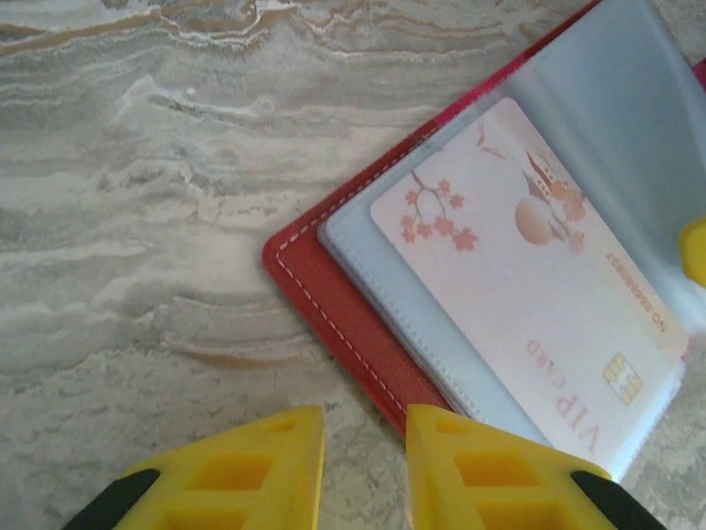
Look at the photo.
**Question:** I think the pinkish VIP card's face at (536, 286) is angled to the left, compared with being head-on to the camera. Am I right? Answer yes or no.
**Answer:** no

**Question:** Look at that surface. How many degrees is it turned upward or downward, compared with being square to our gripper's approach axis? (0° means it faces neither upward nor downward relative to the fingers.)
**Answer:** 37 degrees up

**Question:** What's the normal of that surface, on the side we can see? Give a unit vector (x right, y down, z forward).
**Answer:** [0.32, -0.20, -0.93]

